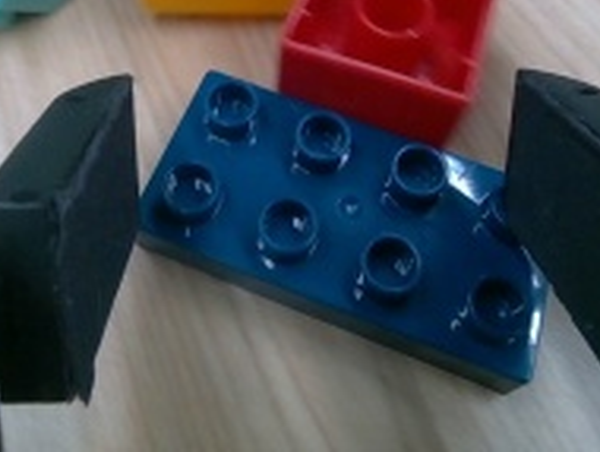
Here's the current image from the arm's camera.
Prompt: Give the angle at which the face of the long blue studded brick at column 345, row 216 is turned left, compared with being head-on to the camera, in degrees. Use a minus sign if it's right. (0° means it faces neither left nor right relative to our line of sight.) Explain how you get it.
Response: Normal (right, down, forward): x=0.07, y=-0.33, z=-0.94
Result: -8

